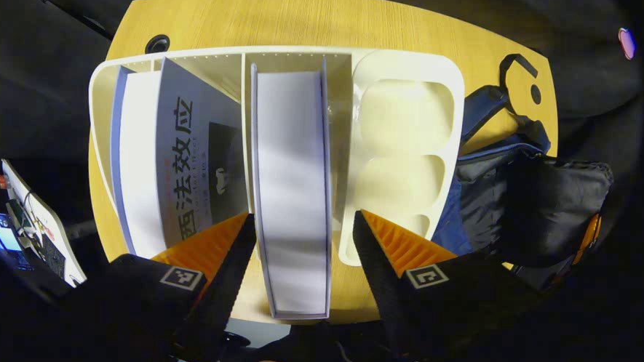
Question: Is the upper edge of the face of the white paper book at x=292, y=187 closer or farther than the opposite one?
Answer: Closer

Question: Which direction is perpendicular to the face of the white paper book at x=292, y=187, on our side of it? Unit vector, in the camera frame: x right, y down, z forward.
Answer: x=0.11, y=0.20, z=-0.97

